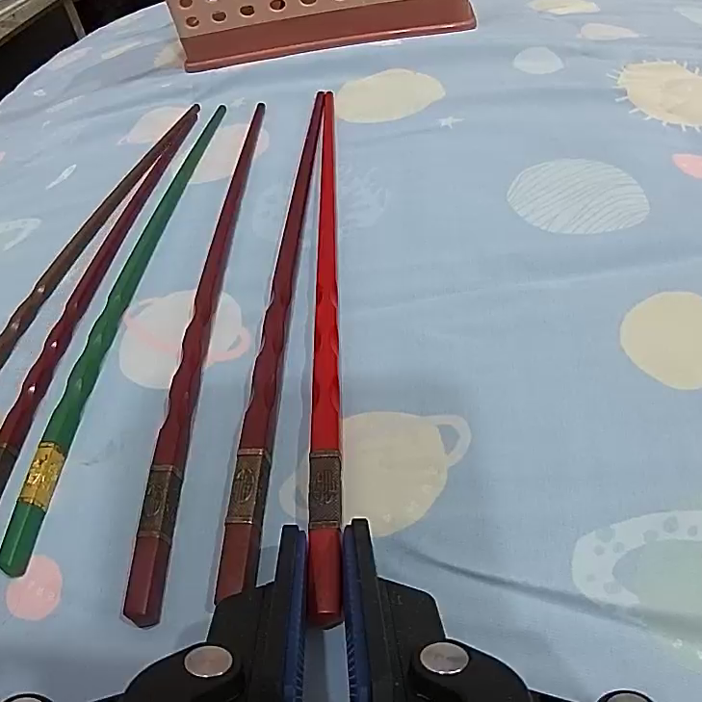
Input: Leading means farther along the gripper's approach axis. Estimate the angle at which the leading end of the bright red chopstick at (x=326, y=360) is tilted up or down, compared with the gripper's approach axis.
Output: Up by 38 degrees
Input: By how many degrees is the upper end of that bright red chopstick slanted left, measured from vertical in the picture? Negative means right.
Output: 0
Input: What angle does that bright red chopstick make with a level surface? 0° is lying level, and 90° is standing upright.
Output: 1 degree
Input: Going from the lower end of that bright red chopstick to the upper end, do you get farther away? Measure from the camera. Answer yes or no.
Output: Yes
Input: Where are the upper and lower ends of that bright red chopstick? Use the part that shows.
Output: (x=328, y=93) and (x=324, y=628)
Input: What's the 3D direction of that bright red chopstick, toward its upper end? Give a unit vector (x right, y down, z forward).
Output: (-0.02, -0.74, 0.67)
